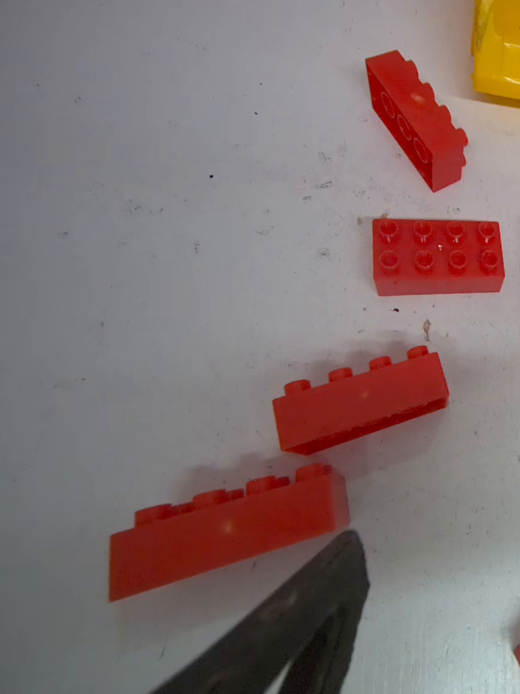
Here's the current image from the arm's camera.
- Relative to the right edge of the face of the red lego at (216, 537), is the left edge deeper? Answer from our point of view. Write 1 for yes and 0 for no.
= 1
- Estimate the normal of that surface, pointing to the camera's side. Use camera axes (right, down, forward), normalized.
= x=-0.30, y=-0.24, z=-0.92
